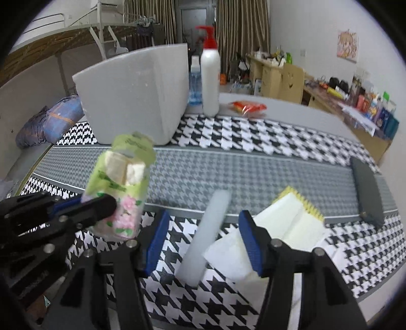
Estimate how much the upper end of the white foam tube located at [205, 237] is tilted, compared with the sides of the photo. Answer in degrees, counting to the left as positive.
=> -23
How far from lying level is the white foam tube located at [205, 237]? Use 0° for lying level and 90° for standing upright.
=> 5°.
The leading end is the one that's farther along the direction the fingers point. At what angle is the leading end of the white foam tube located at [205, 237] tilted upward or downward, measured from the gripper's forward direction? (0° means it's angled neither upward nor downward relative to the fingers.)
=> 38° upward.
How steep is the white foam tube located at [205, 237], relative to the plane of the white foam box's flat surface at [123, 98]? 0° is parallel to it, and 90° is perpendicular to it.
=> 76°.
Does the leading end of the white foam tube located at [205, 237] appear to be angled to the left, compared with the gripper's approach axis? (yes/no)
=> No.
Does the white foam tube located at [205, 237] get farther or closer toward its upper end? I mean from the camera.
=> Farther.
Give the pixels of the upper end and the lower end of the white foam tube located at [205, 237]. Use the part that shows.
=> [224, 189] and [184, 284]
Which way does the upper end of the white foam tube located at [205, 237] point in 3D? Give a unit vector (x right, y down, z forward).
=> [0.37, -0.71, 0.60]
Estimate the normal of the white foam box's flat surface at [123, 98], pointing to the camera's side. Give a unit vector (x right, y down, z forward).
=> [-0.15, 0.70, -0.69]
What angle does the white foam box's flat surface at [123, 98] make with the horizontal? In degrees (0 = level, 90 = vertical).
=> 89°.
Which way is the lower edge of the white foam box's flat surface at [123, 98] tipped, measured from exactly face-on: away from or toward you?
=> Away from me.
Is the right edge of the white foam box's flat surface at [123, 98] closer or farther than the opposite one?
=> Closer.
